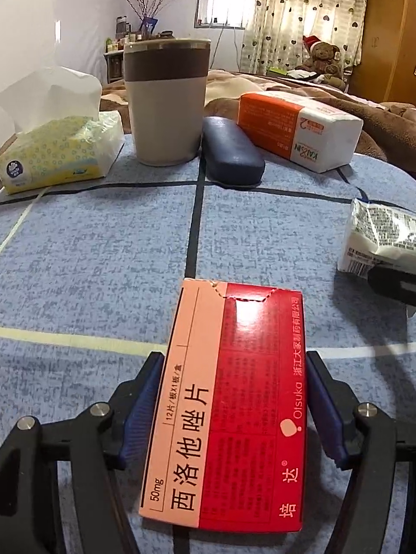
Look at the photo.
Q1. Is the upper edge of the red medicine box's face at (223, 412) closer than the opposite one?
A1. No

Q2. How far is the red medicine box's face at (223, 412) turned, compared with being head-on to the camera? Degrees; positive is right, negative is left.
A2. 4

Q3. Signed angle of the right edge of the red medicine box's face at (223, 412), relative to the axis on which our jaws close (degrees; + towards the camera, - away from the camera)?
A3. -5

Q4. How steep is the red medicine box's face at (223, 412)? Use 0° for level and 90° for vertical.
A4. 1°

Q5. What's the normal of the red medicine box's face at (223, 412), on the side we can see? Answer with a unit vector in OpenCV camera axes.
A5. [0.03, -0.64, -0.76]

